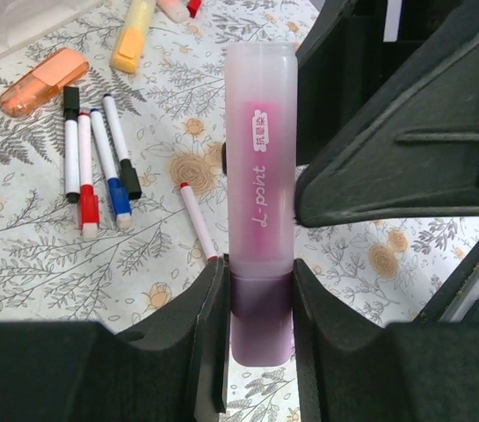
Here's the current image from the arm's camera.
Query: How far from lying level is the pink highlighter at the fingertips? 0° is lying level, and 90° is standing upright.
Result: 39 deg
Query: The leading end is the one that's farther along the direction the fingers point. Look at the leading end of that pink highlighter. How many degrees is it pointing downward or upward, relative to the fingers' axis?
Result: upward by 55 deg
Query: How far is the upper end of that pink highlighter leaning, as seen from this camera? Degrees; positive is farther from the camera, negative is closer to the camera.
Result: -16
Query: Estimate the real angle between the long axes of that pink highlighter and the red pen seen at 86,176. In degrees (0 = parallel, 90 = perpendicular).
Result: 43 deg
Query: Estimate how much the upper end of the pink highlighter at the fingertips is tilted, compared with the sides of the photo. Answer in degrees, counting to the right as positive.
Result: -1
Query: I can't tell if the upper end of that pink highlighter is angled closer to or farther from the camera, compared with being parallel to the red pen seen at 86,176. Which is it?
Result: closer to the camera
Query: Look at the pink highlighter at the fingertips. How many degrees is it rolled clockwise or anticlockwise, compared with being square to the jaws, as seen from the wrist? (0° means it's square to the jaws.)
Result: anticlockwise by 1 deg
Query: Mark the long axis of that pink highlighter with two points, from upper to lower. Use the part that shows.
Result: 259,43 and 264,366
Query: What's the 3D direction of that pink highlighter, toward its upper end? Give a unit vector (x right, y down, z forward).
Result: [-0.03, -0.97, -0.24]
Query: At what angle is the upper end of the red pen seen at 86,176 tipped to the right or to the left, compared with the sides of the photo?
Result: to the left by 4 deg
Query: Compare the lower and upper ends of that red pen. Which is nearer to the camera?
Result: the lower end
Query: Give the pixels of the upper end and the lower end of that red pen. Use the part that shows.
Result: 82,112 and 90,238
